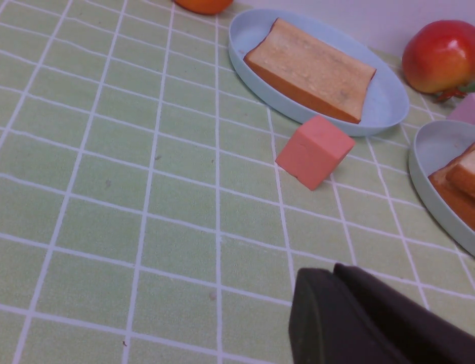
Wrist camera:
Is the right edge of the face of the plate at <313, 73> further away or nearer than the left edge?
Further away.
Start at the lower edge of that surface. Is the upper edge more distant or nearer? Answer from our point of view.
More distant.
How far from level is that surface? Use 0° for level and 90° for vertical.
1°.
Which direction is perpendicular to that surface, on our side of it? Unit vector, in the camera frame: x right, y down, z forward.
x=0.40, y=-0.65, z=-0.65
